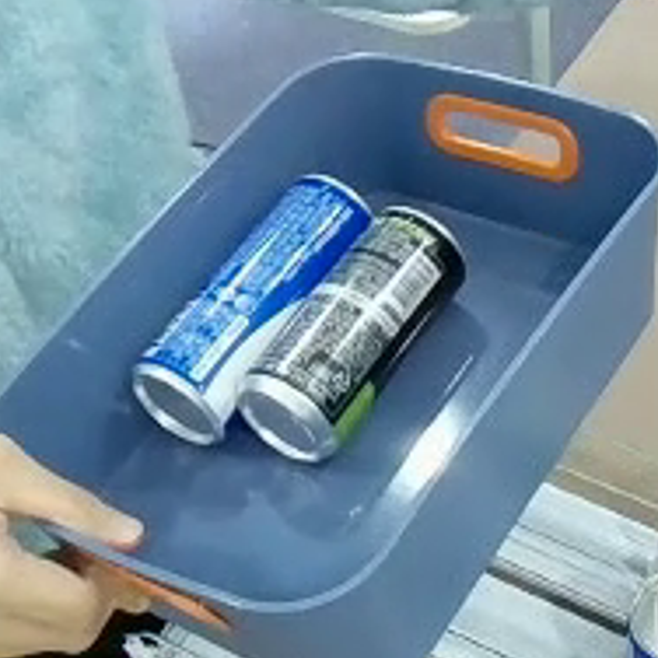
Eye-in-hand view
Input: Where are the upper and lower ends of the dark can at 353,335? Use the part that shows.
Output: 438,225 and 271,447
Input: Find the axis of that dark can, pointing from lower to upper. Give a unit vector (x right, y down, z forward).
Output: x=0.56, y=-0.74, z=0.39
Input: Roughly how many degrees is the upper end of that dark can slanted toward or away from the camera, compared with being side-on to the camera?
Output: away by 23°
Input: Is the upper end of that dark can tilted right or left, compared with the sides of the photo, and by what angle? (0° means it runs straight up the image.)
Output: right by 37°
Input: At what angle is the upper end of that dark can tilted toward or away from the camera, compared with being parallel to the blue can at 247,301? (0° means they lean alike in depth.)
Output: toward by 2°
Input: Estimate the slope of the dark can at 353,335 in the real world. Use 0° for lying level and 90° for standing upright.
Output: 4°
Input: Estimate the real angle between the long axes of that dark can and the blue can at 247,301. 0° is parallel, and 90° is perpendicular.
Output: 2°
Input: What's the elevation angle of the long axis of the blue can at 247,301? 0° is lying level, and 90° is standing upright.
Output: 2°
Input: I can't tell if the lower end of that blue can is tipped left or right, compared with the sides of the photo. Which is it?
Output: left
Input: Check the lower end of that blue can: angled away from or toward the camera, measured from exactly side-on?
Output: toward
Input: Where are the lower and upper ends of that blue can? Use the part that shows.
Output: 156,422 and 341,183
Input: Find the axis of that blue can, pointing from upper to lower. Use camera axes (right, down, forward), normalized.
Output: x=-0.54, y=0.73, z=-0.42
